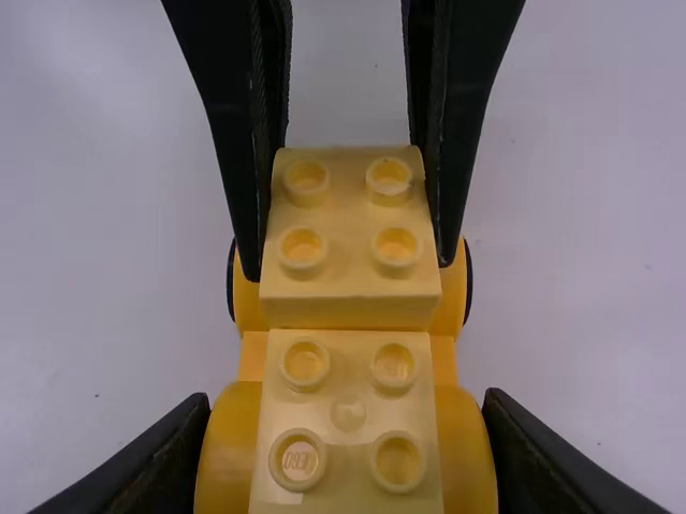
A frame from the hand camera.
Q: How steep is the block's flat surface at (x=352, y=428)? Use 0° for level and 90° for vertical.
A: 2°
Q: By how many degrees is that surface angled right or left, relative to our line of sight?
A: 0°
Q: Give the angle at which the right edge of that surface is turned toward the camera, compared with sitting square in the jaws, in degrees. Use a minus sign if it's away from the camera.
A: 0
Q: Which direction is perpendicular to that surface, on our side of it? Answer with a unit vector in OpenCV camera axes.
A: [-0.03, -0.50, -0.86]
